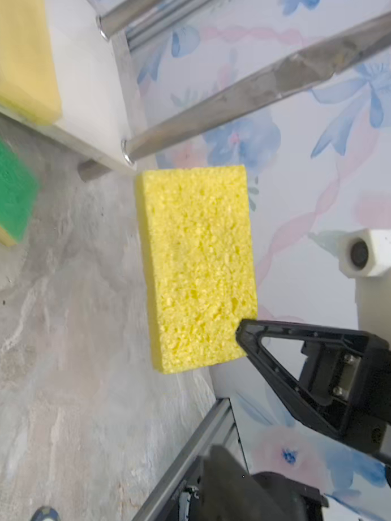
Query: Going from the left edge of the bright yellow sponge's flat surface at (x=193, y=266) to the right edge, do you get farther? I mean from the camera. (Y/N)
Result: Y
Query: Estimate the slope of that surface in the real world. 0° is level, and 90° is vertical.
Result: 44 degrees
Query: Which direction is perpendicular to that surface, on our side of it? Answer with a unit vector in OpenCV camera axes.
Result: (0.52, 0.00, -0.85)
